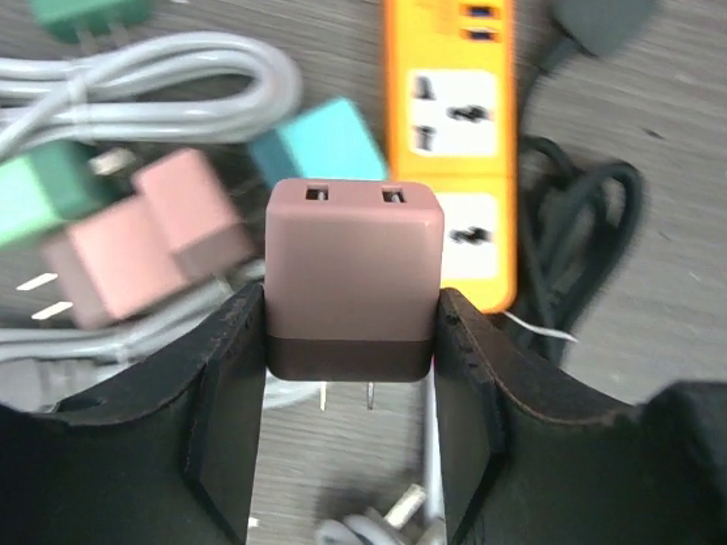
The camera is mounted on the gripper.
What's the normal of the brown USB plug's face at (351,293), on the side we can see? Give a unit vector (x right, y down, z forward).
[0.05, 0.38, -0.92]
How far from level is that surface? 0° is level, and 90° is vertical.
18 degrees
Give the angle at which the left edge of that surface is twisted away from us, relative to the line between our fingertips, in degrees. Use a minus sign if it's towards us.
-2
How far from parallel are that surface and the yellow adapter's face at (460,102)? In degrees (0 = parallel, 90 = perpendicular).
18 degrees
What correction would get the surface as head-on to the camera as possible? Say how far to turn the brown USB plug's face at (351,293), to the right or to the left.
Turn it 2 degrees left
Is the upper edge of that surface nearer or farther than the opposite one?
Nearer
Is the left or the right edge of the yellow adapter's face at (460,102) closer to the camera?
Left
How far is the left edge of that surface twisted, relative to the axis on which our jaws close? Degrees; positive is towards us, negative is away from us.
7
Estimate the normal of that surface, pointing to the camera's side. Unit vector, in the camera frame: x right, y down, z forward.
[0.13, 0.09, -0.99]
